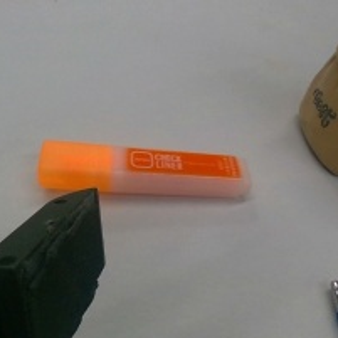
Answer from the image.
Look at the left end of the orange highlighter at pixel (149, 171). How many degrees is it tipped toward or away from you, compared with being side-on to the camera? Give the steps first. Ends: left (38, 165); right (250, 177)
Axis, right to left (right, down, forward): x=-0.99, y=-0.06, z=-0.16
Result: 7° toward me.
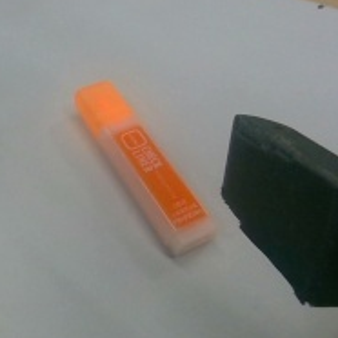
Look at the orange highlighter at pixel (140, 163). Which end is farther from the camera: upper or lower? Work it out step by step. Ends: upper (85, 86); lower (199, 245)
Axis, lower to upper (right, down, forward): x=-0.53, y=-0.72, z=0.44
Result: The upper end.
